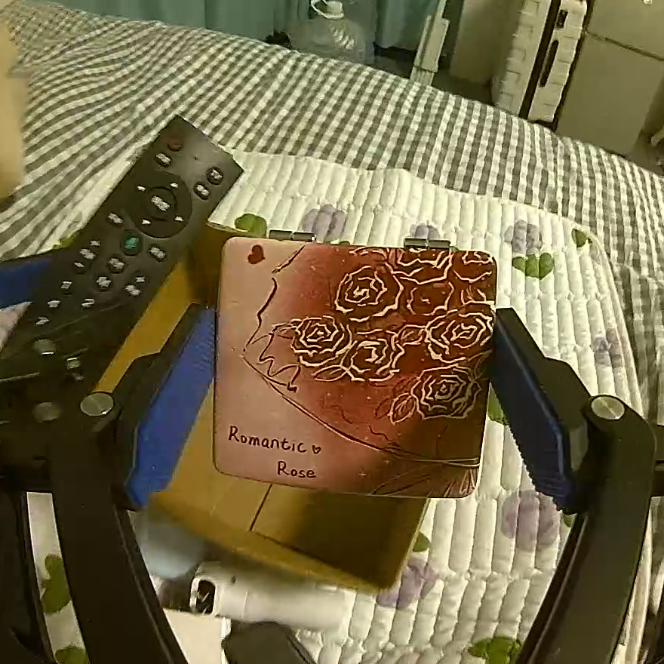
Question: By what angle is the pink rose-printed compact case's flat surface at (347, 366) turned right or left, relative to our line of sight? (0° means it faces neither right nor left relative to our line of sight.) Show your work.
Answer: Normal (right, down, forward): [-0.10, 0.06, -0.99]
Result: left by 4°

